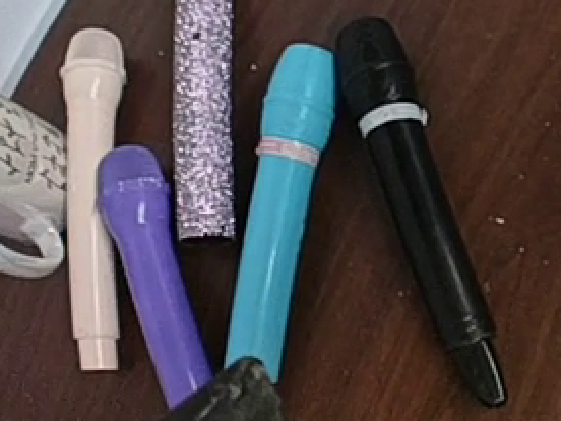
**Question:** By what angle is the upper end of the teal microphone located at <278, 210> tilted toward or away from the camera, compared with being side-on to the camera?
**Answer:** 5 degrees away

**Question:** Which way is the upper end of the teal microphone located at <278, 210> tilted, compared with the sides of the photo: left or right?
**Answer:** Right

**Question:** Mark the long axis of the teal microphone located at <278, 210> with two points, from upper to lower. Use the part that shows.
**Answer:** <312, 45> and <253, 377>

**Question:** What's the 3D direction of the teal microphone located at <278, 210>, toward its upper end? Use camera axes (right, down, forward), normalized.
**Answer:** (0.19, -0.98, 0.08)

